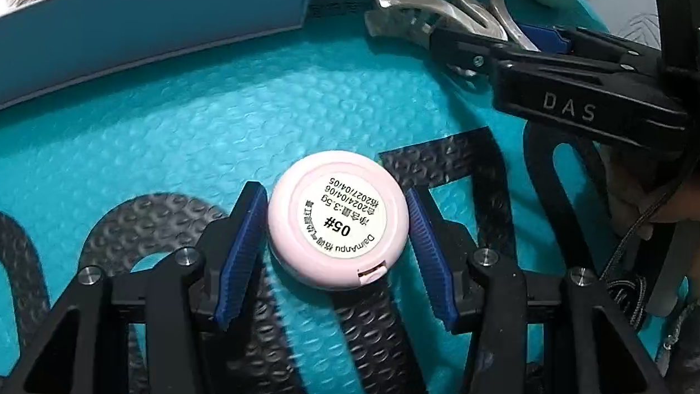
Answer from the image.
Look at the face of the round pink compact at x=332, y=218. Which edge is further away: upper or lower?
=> The upper edge.
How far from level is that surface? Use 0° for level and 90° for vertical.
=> 2°.
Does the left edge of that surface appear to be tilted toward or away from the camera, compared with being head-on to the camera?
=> Toward the camera.
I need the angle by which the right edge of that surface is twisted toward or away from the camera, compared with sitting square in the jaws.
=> 9° away from the camera.
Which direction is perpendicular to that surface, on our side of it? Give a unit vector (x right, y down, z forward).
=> [0.21, -0.33, -0.92]
